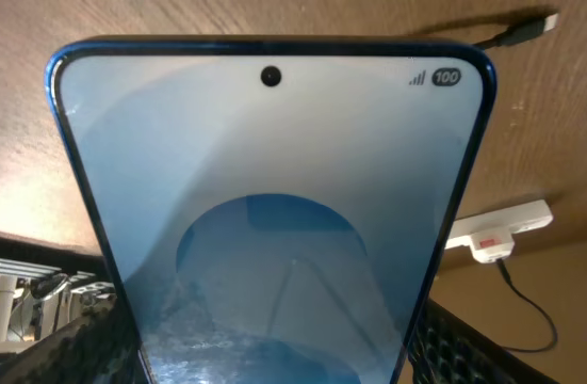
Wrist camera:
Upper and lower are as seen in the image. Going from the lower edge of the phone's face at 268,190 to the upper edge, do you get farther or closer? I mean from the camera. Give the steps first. Normal (right, down, forward): x=0.04, y=0.47, z=-0.88
Result: Closer.
